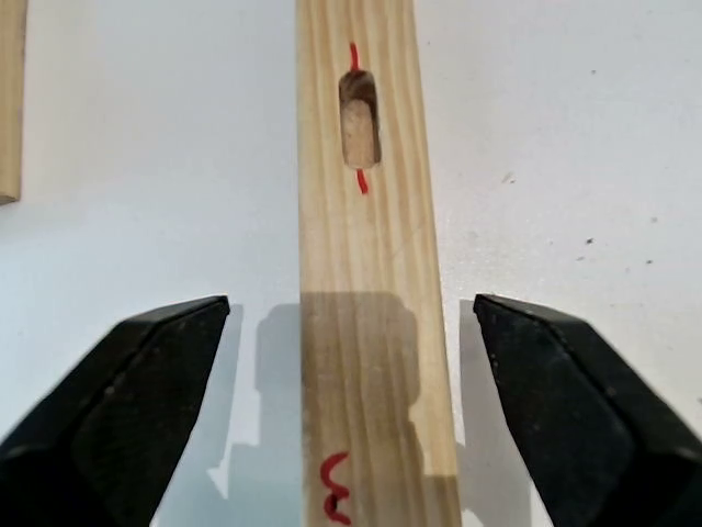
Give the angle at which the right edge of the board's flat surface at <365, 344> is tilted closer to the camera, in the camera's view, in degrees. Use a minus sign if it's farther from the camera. -3
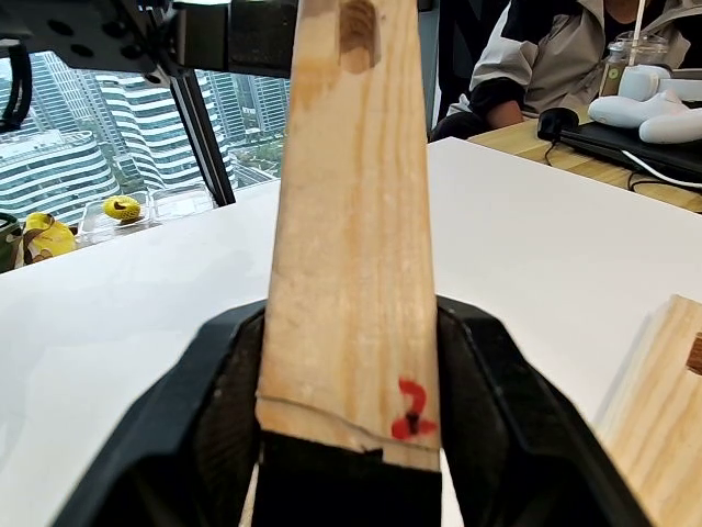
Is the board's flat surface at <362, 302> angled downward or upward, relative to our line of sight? up
